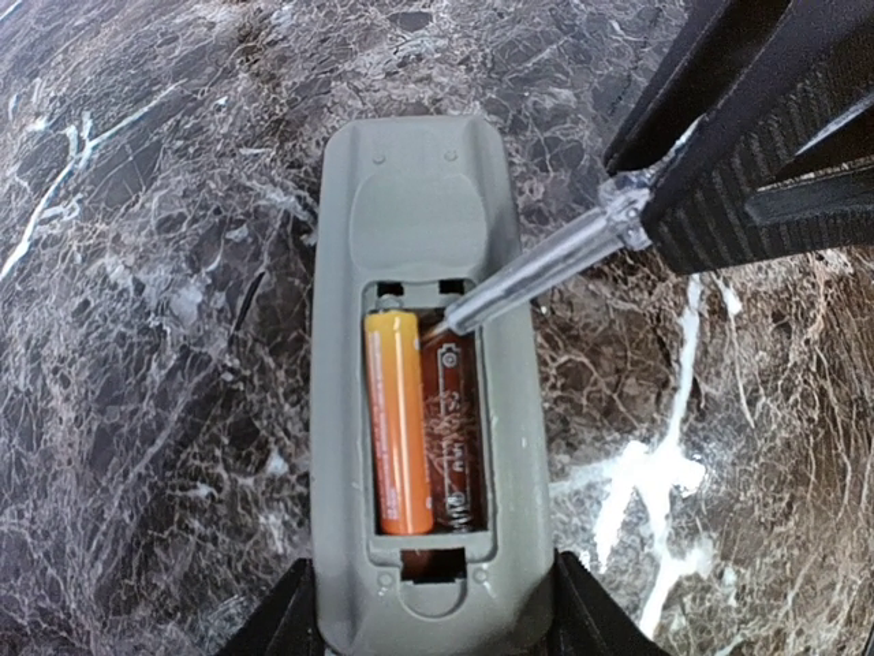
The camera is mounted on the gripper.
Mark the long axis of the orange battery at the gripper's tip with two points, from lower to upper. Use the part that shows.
(409, 534) and (390, 311)

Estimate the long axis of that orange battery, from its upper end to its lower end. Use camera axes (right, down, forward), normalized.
x=0.09, y=0.97, z=-0.24

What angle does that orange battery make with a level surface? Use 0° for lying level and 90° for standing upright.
5 degrees.

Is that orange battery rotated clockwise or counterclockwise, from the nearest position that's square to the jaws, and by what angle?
5 degrees counterclockwise.

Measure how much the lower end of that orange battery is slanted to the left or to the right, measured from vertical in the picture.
5 degrees to the right.

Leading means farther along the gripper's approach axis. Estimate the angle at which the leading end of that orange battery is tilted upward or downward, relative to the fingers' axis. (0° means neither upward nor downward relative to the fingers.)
53 degrees upward.

